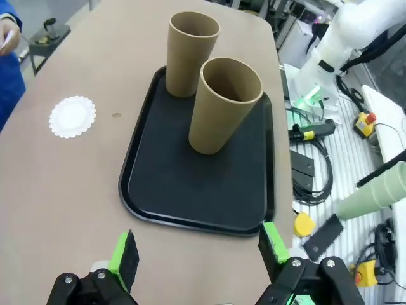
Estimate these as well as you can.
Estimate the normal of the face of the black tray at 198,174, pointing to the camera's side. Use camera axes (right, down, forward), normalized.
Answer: (0.22, -0.48, -0.85)
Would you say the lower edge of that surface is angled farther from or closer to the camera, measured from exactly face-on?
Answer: Closer.
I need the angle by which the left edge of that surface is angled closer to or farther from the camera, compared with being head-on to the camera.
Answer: 12 degrees closer.
